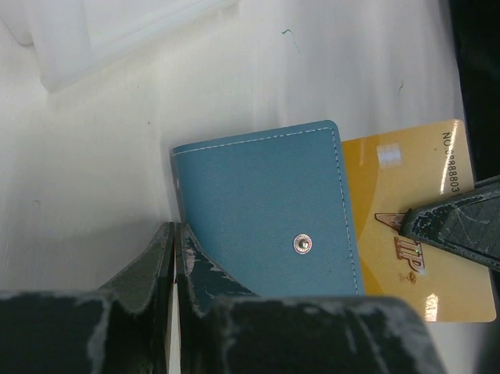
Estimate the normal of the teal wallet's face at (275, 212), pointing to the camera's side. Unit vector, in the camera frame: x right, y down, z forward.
[0.25, -0.05, -0.97]
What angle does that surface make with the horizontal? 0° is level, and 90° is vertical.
29 degrees
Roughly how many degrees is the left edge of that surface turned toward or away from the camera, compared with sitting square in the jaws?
toward by 2 degrees
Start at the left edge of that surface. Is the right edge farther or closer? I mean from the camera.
farther
